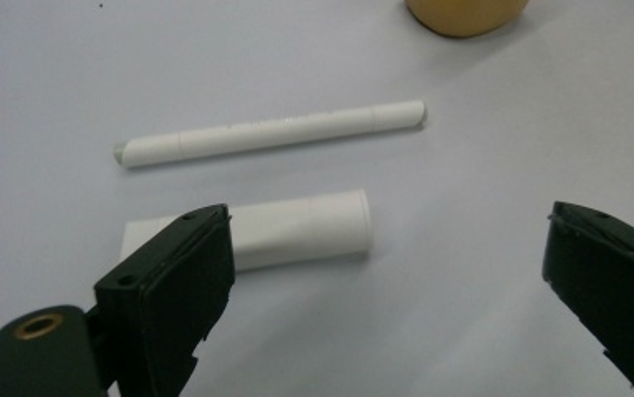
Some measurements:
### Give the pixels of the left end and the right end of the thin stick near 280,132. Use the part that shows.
114,156 and 426,111

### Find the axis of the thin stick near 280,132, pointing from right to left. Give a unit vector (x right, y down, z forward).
(-0.99, 0.17, -0.04)

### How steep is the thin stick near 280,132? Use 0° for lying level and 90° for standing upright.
0 degrees.

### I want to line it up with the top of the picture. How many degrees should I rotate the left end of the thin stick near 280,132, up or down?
Turn it 8 degrees up.

